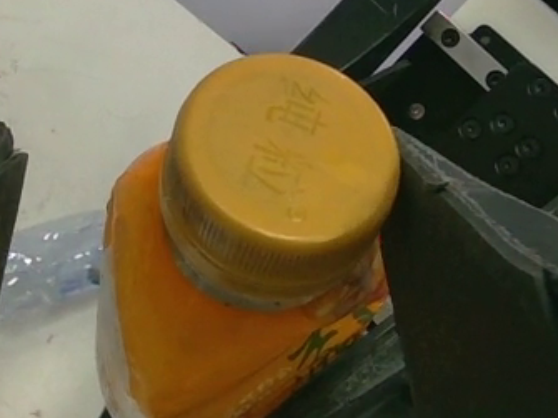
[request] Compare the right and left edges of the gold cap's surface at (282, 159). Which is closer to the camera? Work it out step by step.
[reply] Normal (right, down, forward): [0.22, -0.41, -0.88]
Result: left
